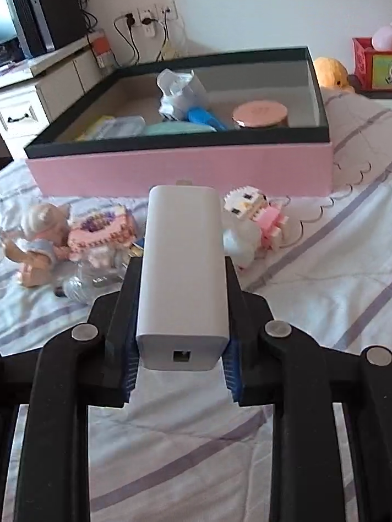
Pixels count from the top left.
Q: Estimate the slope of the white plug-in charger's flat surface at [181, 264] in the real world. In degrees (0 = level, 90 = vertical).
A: 18 deg
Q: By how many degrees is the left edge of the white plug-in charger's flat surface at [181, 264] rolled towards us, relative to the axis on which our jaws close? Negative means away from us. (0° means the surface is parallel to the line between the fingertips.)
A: 2
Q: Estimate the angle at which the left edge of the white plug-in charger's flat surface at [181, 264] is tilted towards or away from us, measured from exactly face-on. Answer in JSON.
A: {"direction": "towards", "degrees": 3}
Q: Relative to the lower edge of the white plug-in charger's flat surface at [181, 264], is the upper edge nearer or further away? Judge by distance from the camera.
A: Further away
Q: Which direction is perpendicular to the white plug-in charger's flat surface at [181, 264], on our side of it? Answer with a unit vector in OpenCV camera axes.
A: (0.08, -0.52, -0.85)
